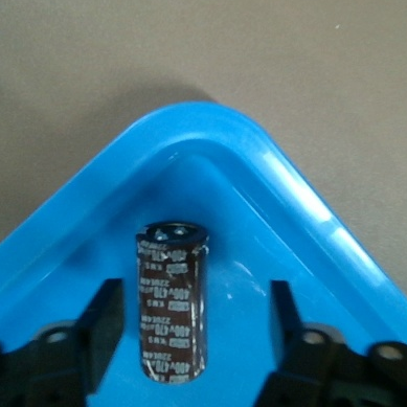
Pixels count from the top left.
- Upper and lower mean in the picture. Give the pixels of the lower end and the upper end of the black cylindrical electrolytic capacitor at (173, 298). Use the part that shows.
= (174, 383) and (171, 222)
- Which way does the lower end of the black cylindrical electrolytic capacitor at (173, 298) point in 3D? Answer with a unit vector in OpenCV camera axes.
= (0.01, 0.96, 0.26)
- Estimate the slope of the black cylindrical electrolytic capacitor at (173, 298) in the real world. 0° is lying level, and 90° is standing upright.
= 1 deg
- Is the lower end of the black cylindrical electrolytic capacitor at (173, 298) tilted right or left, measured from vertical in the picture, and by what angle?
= 1 deg right
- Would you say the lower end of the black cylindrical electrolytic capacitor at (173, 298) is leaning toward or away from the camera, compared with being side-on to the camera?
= Away
